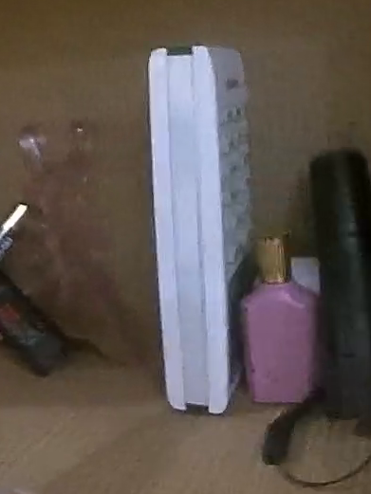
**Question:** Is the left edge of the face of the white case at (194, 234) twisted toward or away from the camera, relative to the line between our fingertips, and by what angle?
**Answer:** 17 deg away from the camera

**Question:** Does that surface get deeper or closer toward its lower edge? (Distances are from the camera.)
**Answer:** deeper

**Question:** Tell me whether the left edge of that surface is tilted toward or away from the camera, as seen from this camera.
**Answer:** away from the camera

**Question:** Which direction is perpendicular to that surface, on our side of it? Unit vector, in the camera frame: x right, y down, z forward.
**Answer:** [-0.30, 0.30, -0.91]

